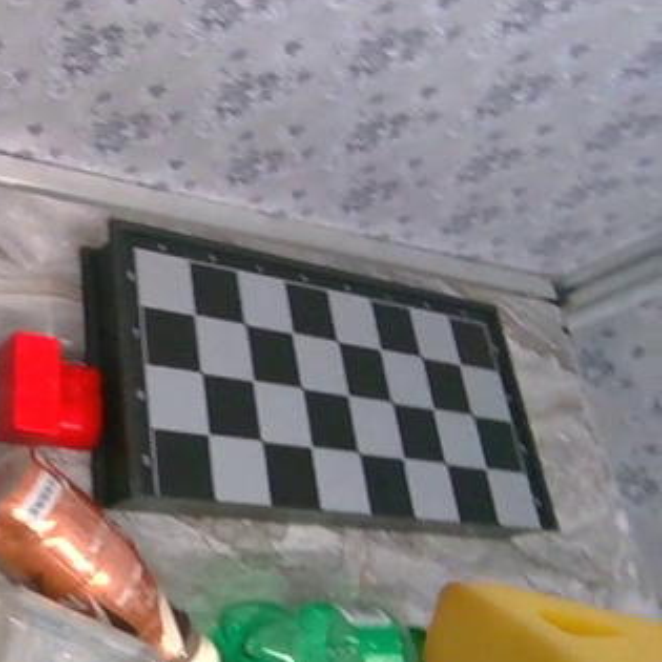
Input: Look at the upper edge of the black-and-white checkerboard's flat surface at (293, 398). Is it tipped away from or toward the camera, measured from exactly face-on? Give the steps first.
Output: Normal (right, down, forward): x=0.67, y=-0.38, z=-0.64
Result: away
